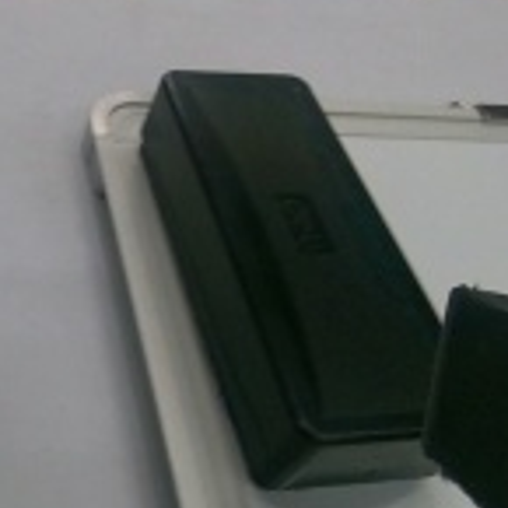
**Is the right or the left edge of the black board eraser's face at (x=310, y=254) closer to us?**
the left edge

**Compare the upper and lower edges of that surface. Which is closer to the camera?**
the lower edge

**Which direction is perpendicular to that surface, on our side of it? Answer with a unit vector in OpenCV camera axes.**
(0.32, -0.64, -0.70)

